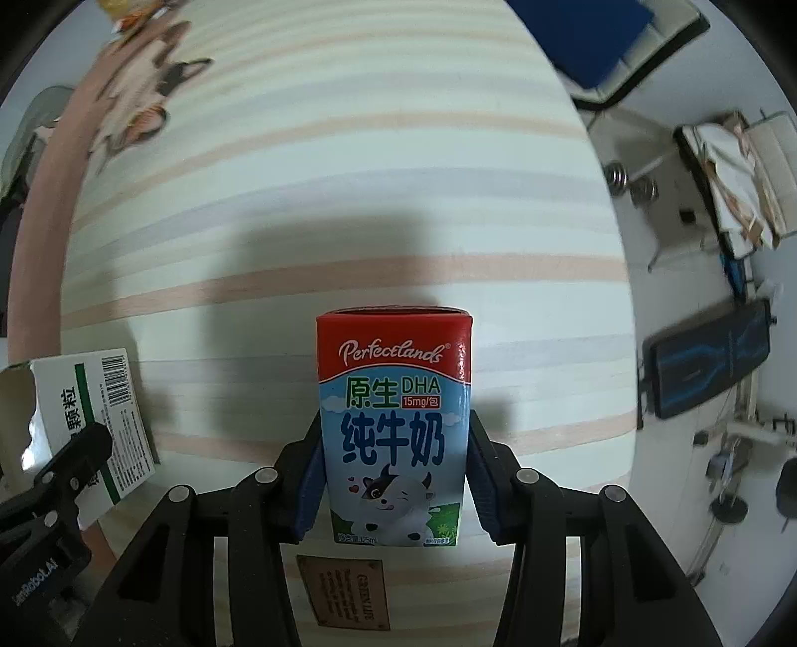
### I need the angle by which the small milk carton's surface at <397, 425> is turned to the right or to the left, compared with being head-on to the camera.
0 degrees

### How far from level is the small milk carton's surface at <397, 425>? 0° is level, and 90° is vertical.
1 degree

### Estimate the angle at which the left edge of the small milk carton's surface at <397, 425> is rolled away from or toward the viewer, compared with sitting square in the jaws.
1 degree away

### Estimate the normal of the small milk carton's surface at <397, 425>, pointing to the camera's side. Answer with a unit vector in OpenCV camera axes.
(0.00, 0.00, -1.00)

